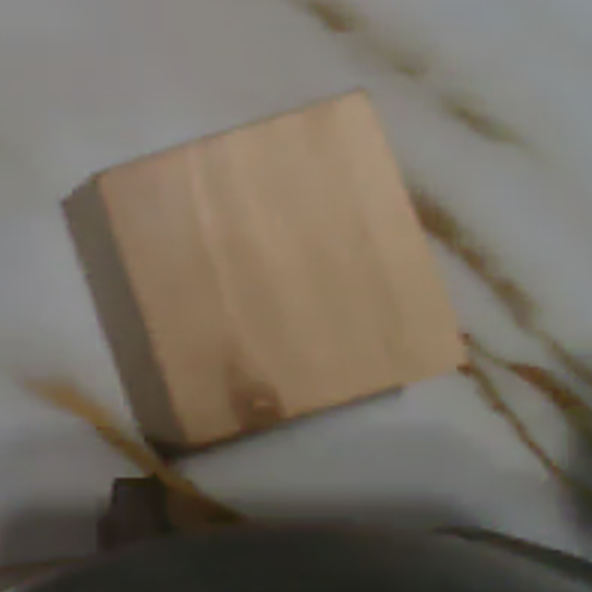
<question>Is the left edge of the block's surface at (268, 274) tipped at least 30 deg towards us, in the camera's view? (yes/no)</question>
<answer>No.</answer>
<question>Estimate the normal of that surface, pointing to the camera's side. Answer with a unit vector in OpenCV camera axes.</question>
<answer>x=0.28, y=-0.05, z=-0.96</answer>
